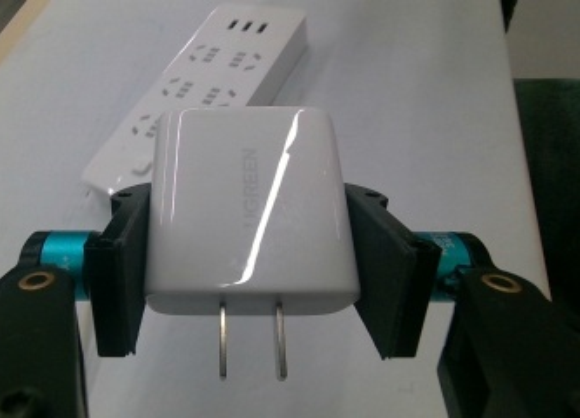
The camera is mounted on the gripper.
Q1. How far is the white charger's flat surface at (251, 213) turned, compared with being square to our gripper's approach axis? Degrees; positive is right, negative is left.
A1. -2

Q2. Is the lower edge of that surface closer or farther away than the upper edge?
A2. Closer

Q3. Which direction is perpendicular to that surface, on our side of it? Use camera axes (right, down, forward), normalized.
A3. (0.15, -0.47, -0.87)

